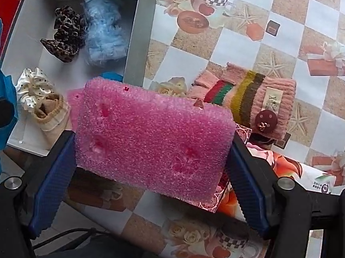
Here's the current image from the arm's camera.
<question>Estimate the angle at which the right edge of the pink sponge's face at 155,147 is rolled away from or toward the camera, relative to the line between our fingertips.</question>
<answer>toward by 9 deg</answer>
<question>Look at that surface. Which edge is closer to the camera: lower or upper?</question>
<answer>upper</answer>
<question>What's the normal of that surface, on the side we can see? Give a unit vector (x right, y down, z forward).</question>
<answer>x=-0.05, y=0.26, z=-0.96</answer>
